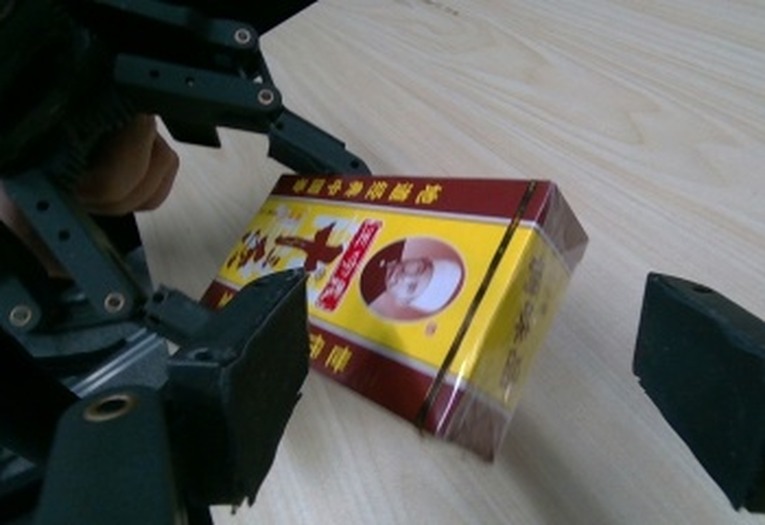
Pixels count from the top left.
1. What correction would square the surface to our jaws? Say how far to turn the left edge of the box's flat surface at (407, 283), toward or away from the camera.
turn it 33° toward the camera
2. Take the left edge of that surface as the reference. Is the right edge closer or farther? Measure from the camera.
closer
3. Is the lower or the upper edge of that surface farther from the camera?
upper
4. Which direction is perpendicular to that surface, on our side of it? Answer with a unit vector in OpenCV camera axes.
(-0.59, -0.49, -0.64)
